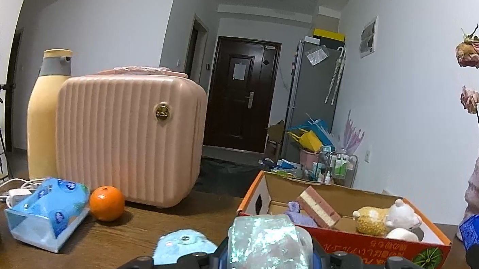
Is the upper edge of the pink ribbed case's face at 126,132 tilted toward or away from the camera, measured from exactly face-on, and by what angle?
Toward the camera by 8 deg

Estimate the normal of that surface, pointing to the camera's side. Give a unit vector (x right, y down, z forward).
x=-0.07, y=0.12, z=-0.99

